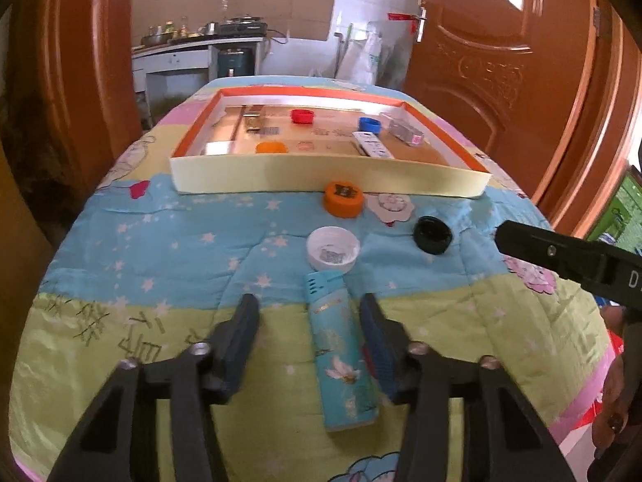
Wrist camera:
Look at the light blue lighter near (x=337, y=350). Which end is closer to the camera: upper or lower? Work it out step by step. Ends: lower (x=350, y=428); upper (x=323, y=270)
Axis, upper to lower (right, down, forward): (0.14, 0.72, -0.68)
Result: lower
